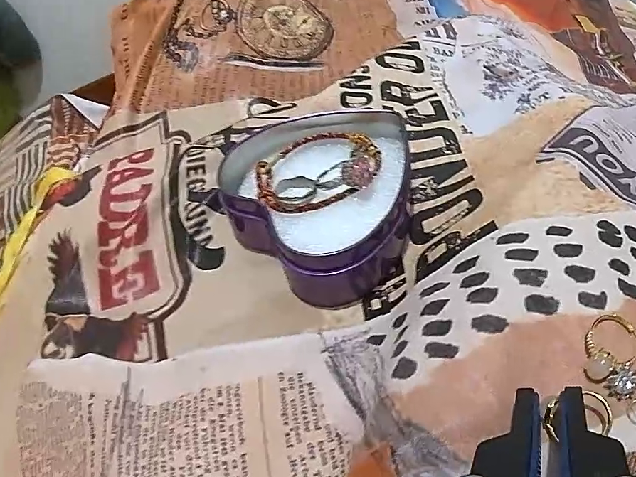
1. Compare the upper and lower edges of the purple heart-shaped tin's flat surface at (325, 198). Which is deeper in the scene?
upper
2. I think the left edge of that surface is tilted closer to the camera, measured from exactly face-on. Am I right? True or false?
false
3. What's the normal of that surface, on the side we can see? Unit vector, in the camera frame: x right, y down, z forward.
x=-0.20, y=-0.67, z=-0.71
